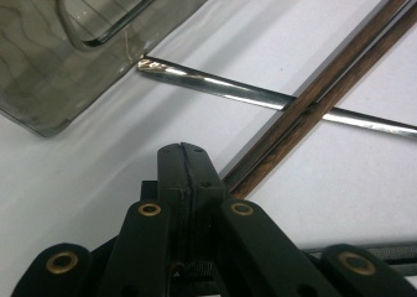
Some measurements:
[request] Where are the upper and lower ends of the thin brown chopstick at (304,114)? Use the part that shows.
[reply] (413,4) and (229,191)
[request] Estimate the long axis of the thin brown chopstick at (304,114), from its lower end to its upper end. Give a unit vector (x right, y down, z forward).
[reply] [0.68, -0.68, 0.26]
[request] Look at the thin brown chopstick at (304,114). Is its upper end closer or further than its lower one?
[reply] Further.
